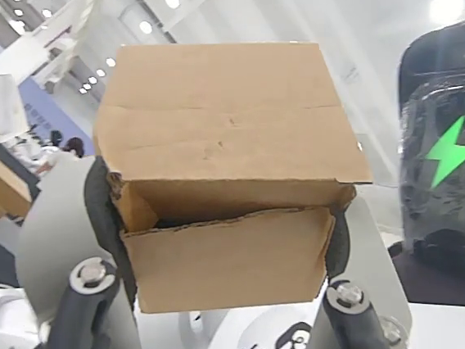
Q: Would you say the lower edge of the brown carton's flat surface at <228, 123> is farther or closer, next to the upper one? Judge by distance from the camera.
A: closer
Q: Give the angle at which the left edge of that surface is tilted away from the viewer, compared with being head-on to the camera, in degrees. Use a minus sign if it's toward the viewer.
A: -2
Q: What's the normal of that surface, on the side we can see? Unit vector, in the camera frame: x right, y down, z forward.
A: (0.03, -0.68, -0.73)
